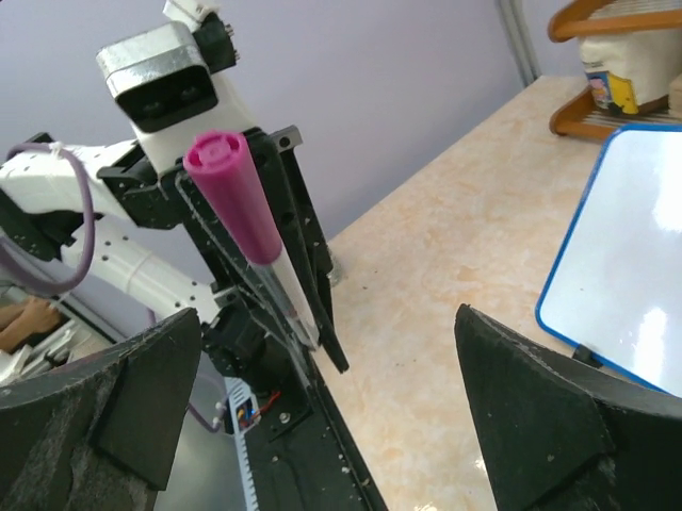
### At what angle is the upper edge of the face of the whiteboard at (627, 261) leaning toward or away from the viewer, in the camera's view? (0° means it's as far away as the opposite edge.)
11° away

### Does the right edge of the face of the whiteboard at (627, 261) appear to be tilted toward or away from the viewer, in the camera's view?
Toward

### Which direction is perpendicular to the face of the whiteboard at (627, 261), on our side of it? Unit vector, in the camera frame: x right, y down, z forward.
[-0.87, -0.17, -0.47]

